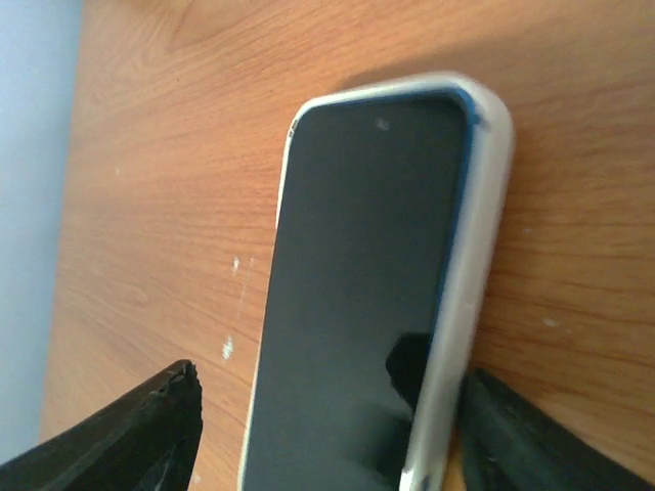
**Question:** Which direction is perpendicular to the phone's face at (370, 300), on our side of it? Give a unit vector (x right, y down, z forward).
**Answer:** [-0.73, -0.05, -0.68]

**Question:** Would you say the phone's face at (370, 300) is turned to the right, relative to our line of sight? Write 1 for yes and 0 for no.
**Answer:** 0

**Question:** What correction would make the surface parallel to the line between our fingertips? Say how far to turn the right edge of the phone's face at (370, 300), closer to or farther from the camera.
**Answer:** Turn it farther from the camera by 46°

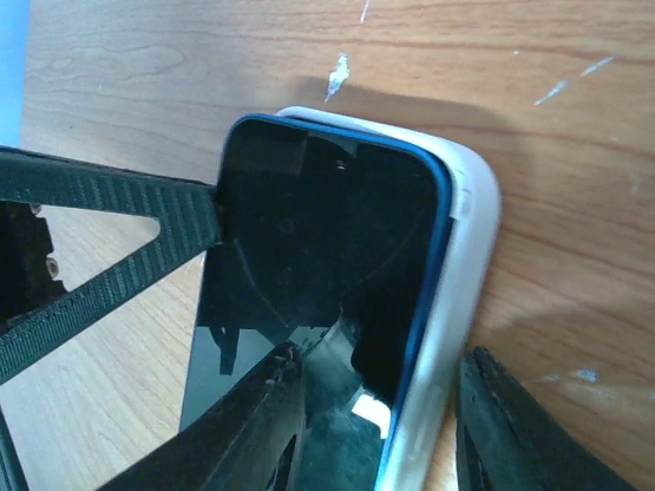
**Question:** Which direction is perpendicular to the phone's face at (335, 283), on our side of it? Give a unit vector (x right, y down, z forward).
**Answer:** [-0.70, 0.04, -0.71]

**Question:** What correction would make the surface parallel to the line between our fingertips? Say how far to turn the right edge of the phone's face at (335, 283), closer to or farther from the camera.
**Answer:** Turn it farther from the camera by 37°

